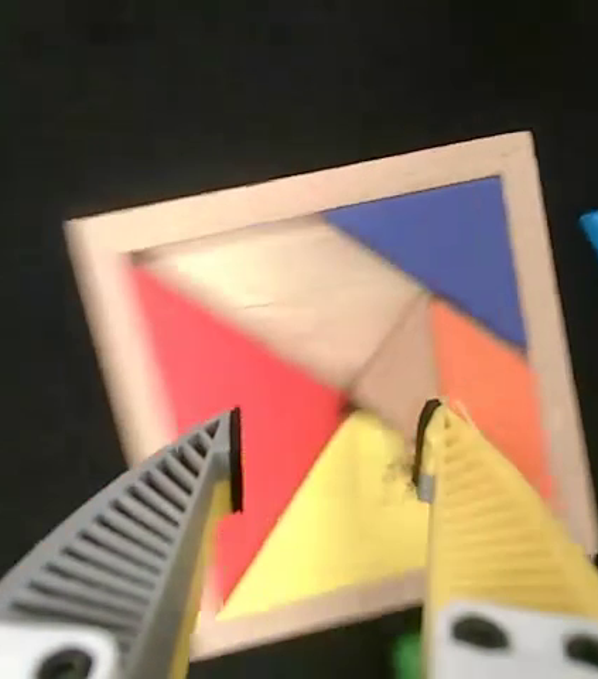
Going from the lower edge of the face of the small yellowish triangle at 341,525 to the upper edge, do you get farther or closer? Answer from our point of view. Closer
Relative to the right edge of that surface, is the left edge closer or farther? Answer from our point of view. Closer
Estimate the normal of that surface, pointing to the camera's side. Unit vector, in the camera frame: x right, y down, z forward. (0.16, 0.13, -0.98)
